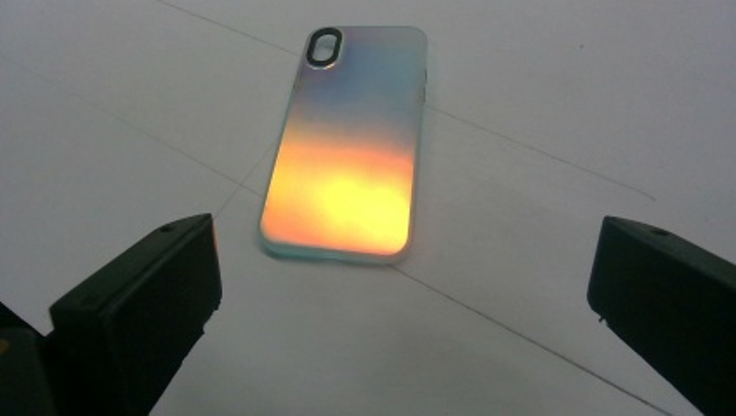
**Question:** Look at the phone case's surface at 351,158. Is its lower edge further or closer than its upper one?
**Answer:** Closer

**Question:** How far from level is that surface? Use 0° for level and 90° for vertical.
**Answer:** 1 degree

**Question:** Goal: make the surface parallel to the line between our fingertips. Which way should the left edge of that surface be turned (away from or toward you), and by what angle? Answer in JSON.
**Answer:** {"turn": "toward", "degrees": 3}

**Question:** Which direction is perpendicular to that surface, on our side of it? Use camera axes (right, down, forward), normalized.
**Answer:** [-0.05, -0.43, -0.90]

